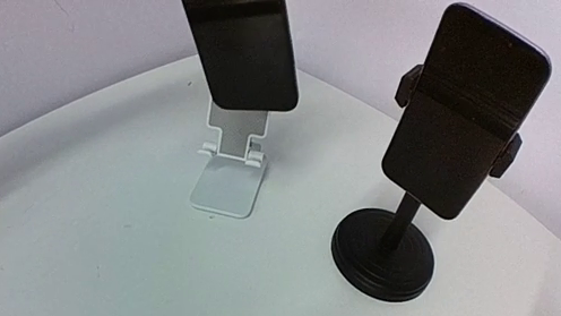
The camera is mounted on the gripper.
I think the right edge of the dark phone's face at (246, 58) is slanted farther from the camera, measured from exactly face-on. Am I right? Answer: no
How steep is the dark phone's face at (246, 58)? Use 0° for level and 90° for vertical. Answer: 83°
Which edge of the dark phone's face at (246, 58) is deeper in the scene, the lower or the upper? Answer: the lower edge
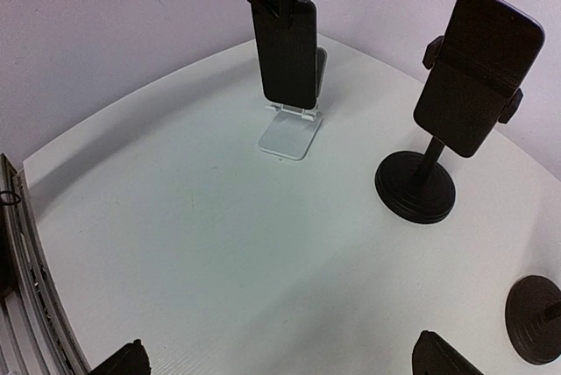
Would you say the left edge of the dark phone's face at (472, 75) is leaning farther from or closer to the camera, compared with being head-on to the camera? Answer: farther from the camera
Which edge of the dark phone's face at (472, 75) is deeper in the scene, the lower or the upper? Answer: the lower edge
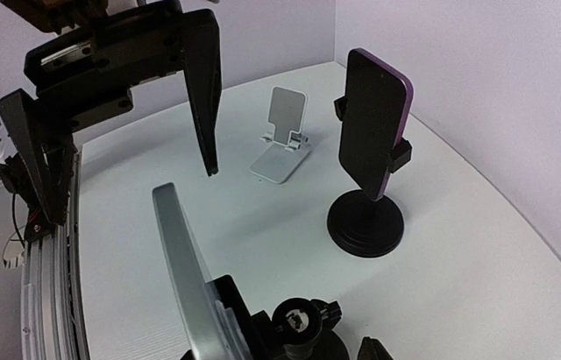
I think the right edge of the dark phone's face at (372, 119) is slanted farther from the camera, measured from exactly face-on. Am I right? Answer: no
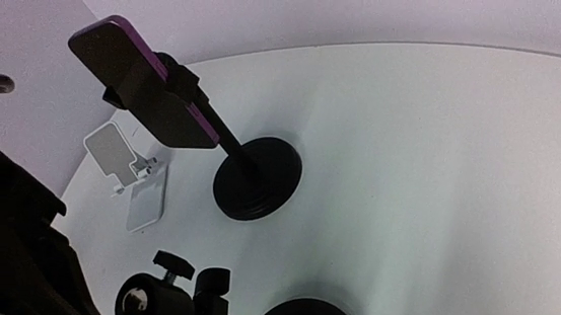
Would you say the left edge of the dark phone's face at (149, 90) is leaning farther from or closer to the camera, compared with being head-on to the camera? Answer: farther from the camera
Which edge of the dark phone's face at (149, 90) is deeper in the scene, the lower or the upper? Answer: the lower edge
